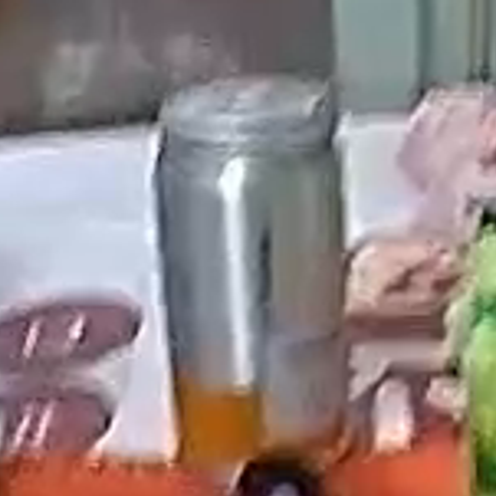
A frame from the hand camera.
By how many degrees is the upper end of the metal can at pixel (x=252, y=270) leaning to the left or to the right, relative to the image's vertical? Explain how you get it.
Ends: upper (x=244, y=77); lower (x=261, y=465)
Result: To the left by 2°.

